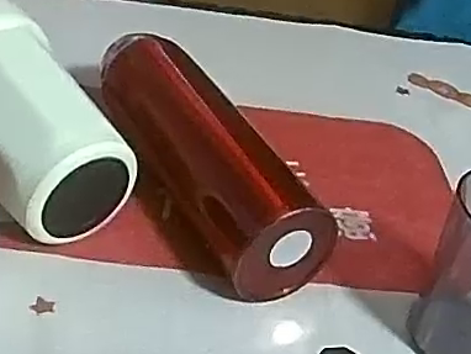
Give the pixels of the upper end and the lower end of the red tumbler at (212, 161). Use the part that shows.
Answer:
(115, 42) and (307, 281)
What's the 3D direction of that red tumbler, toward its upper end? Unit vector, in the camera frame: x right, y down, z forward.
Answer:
(-0.50, -0.61, 0.62)
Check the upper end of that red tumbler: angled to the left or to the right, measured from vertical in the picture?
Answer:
left
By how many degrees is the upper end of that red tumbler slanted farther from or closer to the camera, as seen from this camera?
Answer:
farther by 41 deg
